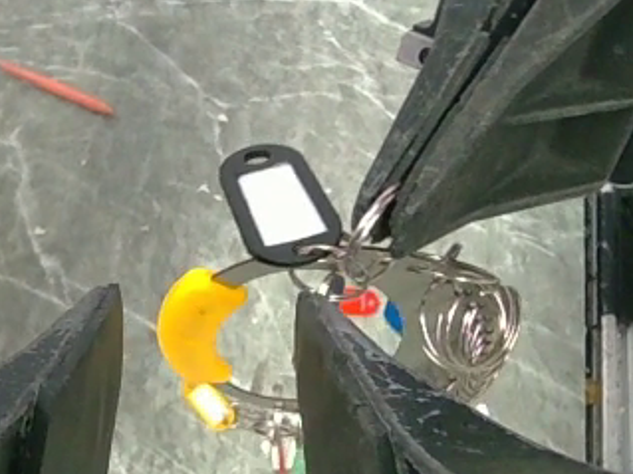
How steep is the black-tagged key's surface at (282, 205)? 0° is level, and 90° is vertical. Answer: 22°
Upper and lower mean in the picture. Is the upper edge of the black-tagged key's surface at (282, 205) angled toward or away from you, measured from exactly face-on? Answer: Away
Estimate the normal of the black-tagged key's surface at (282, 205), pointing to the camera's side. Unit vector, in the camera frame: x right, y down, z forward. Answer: [-0.21, -0.69, -0.69]
